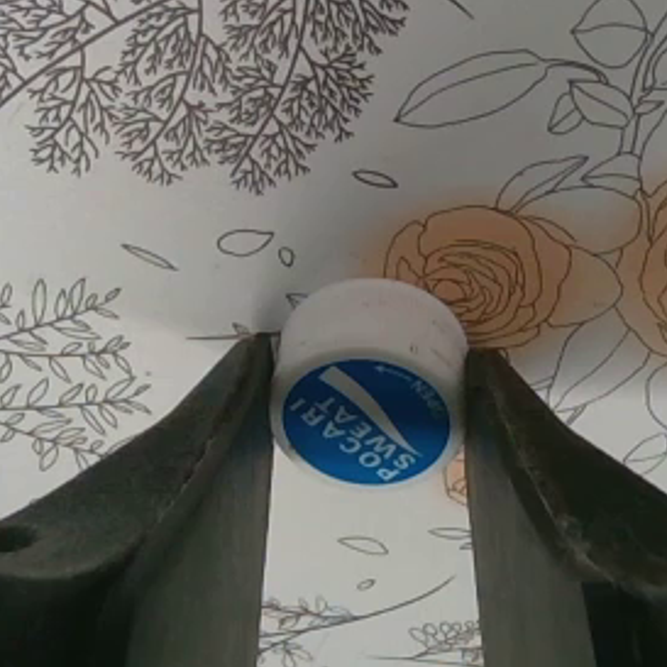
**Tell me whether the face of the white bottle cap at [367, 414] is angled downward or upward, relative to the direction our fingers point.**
up

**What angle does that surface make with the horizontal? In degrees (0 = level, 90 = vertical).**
2 degrees

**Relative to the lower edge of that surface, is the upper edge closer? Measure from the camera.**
yes

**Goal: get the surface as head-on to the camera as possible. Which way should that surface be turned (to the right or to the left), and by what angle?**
turn it 7 degrees right

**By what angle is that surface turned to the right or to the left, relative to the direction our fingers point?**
4 degrees left

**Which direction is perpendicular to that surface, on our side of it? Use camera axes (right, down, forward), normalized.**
(-0.12, 0.60, -0.79)

